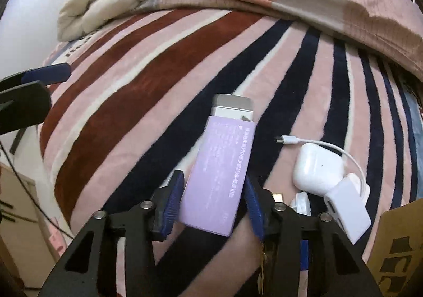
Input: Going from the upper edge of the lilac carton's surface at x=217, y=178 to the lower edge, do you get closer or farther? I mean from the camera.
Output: closer
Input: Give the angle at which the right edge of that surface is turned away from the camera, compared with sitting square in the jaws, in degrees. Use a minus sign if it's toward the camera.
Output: -6
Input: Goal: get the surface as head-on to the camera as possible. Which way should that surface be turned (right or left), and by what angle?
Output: turn it right by 3 deg
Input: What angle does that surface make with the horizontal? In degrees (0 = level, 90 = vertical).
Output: 3 deg
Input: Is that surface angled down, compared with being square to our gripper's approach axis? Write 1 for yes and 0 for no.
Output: 0
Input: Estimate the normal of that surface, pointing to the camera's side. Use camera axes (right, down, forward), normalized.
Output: [-0.09, -0.35, -0.93]
